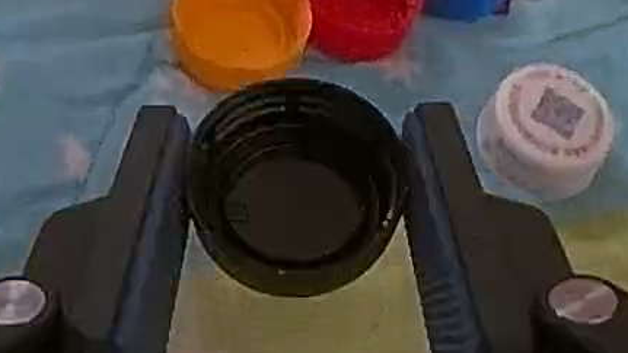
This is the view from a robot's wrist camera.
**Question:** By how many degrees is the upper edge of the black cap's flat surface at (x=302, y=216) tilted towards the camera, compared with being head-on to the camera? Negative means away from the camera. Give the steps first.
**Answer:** Normal (right, down, forward): [0.08, -0.17, -0.98]
Result: -7

